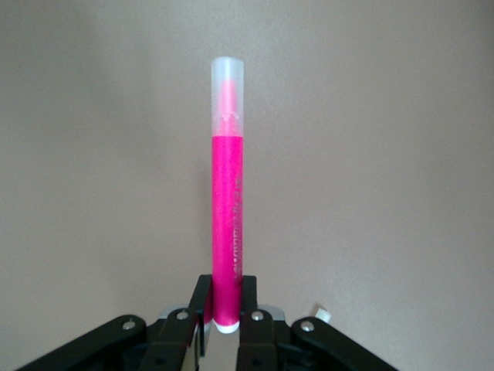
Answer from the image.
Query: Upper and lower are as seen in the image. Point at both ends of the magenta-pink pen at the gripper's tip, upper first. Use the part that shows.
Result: (228, 56) and (226, 332)
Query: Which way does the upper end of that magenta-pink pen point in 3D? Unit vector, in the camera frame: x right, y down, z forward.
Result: x=0.01, y=-1.00, z=-0.03
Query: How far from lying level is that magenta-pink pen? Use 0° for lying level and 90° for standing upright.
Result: 2°
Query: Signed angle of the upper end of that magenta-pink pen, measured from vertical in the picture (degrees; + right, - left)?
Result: 0
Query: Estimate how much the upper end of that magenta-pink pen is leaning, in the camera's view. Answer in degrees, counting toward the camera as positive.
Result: 4
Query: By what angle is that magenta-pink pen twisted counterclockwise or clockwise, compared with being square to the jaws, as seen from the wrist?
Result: 1° clockwise
